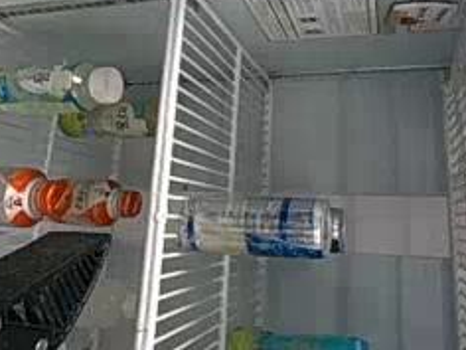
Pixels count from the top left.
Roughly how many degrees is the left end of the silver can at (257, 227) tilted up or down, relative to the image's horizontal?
2 degrees up
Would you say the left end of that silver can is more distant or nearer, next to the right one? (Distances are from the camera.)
more distant
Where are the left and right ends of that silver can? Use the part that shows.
(181, 225) and (332, 229)
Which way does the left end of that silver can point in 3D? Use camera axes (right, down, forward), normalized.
x=-0.94, y=0.00, z=0.33
